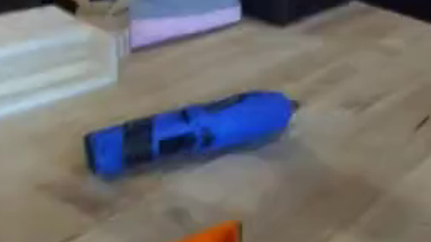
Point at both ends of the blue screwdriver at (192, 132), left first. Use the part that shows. (86, 158) and (297, 107)
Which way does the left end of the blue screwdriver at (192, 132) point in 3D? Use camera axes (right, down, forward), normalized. x=-0.87, y=0.20, z=-0.45
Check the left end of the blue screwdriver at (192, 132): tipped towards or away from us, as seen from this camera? Towards
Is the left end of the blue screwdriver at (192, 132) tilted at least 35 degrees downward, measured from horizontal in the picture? Nope
